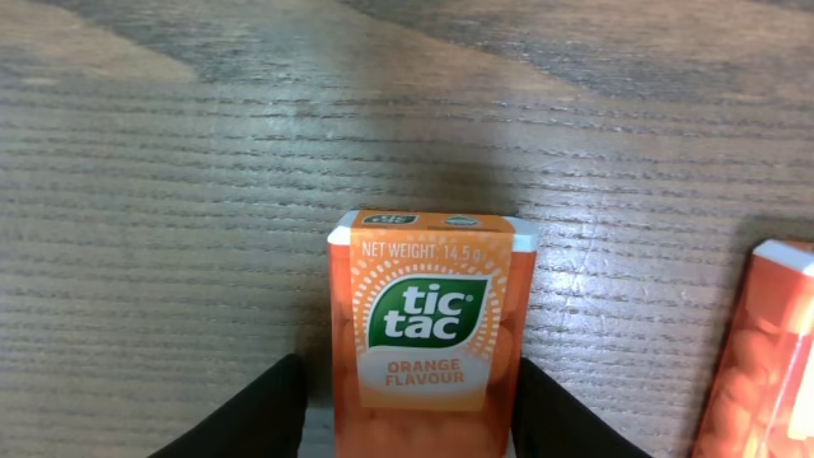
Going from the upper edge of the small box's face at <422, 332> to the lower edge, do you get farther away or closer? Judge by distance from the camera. Farther away
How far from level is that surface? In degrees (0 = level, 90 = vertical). 0 degrees
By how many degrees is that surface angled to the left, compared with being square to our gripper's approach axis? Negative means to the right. -3
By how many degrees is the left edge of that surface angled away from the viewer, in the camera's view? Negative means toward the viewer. -2
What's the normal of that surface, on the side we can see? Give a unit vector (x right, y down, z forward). [0.00, 0.23, -0.97]
